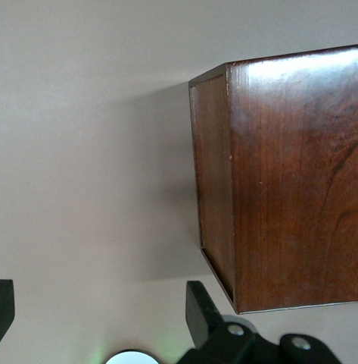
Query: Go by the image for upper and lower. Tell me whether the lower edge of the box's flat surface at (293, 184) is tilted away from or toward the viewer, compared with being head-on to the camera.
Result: away
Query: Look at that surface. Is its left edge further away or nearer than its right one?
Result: nearer
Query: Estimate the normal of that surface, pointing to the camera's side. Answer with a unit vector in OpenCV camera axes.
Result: [0.18, 0.21, -0.96]
